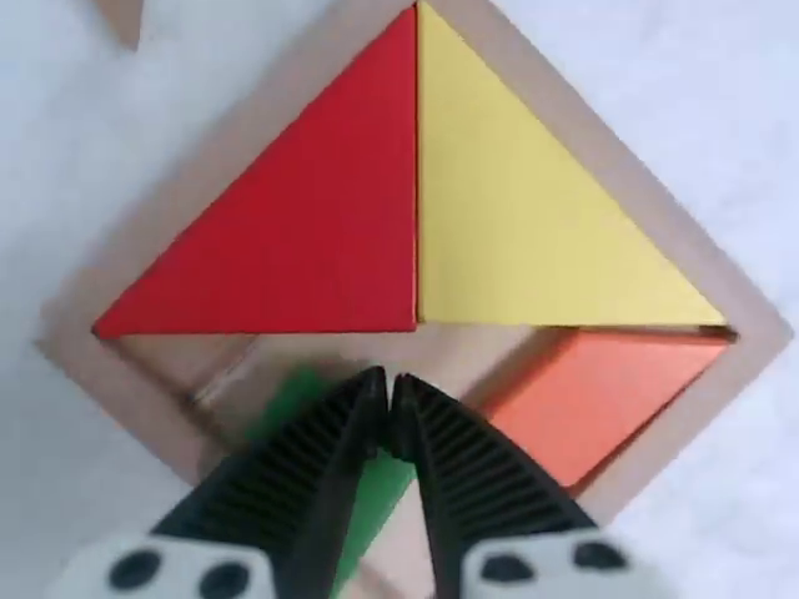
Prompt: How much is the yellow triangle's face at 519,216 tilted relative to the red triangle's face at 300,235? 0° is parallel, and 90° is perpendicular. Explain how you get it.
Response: Normal (right, down, forward): x=0.06, y=0.06, z=-1.00
Other normal: x=0.02, y=0.07, z=-1.00
Result: 2°

